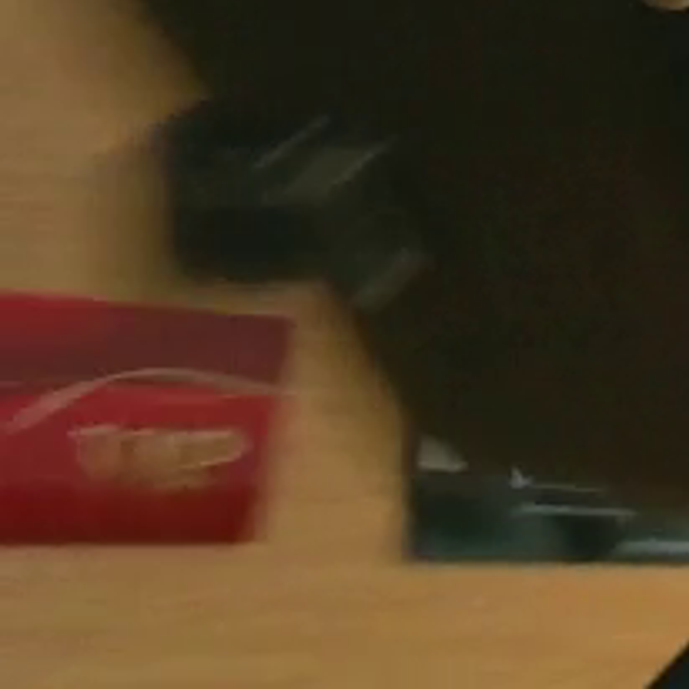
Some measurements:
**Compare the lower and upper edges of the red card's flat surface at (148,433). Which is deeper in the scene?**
Upper

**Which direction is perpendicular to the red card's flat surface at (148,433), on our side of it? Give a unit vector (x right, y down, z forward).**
(0.19, -0.43, -0.88)

